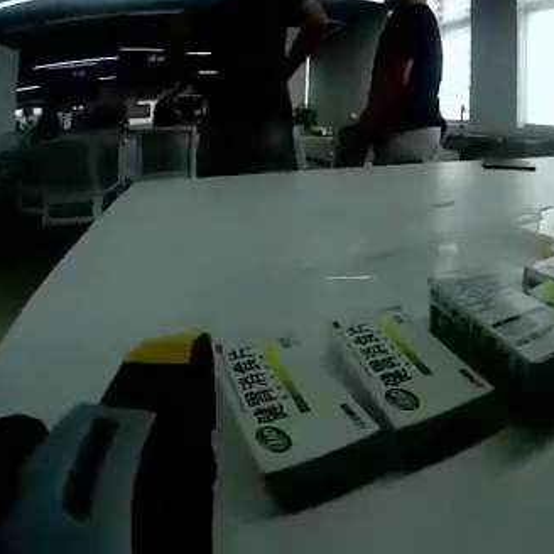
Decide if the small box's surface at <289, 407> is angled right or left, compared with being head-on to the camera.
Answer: left
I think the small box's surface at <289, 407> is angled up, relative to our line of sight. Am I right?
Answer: yes
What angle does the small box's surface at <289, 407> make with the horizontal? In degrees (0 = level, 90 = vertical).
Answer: 2°
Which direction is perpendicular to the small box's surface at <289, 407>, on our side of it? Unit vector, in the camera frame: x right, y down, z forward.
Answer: x=-0.08, y=-0.90, z=-0.42
